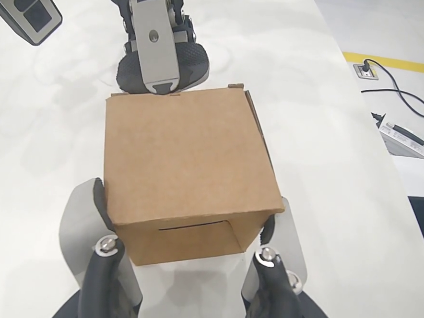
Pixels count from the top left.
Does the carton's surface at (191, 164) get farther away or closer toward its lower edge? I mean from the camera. Closer.
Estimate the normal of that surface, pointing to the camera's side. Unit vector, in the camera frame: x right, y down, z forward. [0.10, -0.57, -0.82]
